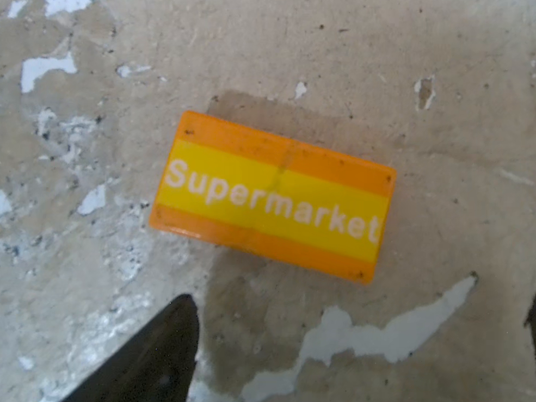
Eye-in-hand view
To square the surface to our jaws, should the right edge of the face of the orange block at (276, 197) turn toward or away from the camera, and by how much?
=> Turn it 4 degrees toward the camera.
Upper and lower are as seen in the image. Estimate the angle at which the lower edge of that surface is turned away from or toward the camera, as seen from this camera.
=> 6 degrees away.
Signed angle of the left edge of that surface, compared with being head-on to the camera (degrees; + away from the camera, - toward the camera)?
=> 8
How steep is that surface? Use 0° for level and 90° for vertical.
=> 2 degrees.
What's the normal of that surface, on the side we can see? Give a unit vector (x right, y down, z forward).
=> (-0.16, 0.11, -0.98)
